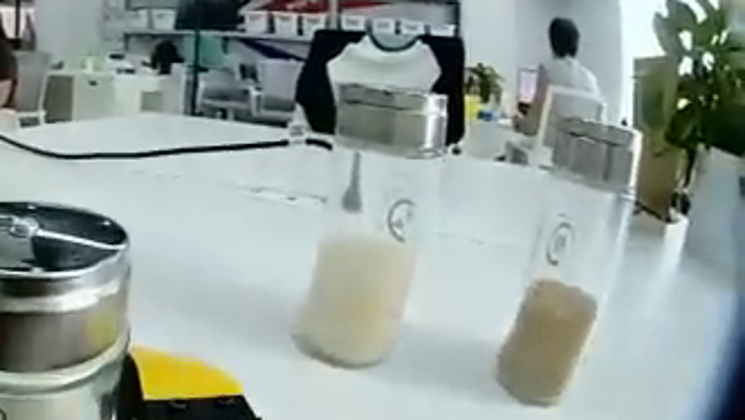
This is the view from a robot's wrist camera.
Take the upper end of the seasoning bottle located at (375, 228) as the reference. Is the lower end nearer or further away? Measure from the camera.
further away
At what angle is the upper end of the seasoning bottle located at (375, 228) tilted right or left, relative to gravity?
0 deg
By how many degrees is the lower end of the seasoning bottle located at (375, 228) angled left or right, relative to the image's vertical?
left by 12 deg
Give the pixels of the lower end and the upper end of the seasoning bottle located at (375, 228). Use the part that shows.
(336, 364) and (393, 88)
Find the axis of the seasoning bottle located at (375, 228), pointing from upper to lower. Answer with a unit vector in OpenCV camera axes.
[-0.17, 0.95, 0.26]
